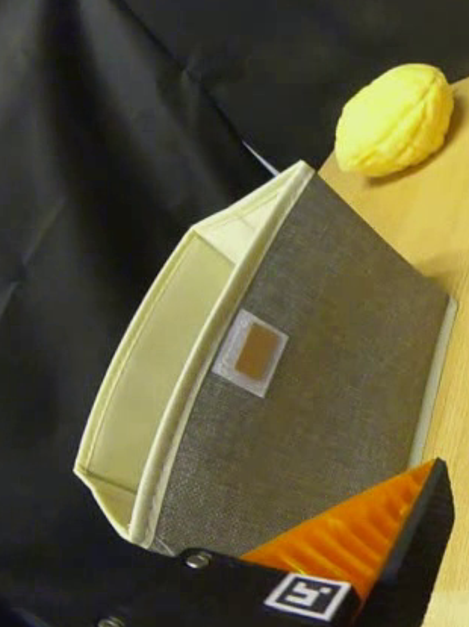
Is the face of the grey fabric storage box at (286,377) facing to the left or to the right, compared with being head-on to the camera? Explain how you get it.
Normal (right, down, forward): [0.53, -0.08, -0.85]
Result: Right
